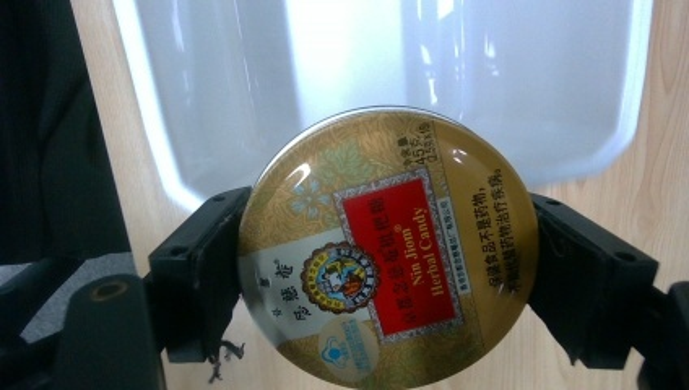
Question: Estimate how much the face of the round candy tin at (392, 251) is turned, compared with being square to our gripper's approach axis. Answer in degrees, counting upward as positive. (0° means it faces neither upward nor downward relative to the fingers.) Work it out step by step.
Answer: Normal (right, down, forward): x=0.01, y=0.21, z=-0.98
Fingers: x=-0.01, y=-0.31, z=0.95
Result: 6

